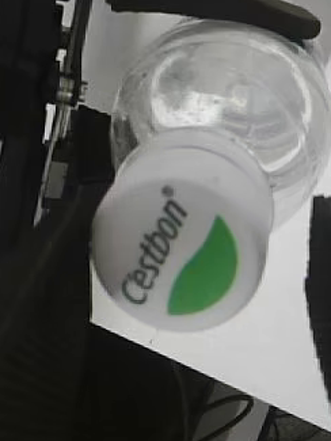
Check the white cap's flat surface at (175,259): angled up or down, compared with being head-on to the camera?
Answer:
Down.
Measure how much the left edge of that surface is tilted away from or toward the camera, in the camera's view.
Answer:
8° away from the camera.
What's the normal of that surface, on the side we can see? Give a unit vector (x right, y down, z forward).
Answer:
x=-0.14, y=0.36, z=-0.92
